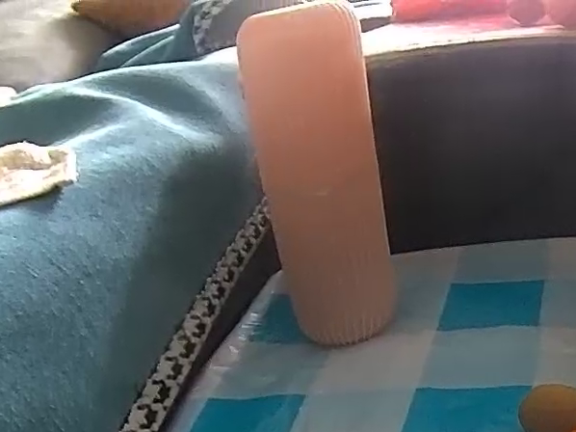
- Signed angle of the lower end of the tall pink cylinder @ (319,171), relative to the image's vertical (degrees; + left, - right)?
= -9
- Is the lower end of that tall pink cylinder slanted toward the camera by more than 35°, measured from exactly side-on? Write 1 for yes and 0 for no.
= 0
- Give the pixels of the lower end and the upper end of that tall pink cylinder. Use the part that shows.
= (350,344) and (296,3)
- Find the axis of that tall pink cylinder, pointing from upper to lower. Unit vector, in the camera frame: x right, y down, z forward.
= [0.22, 0.93, 0.30]
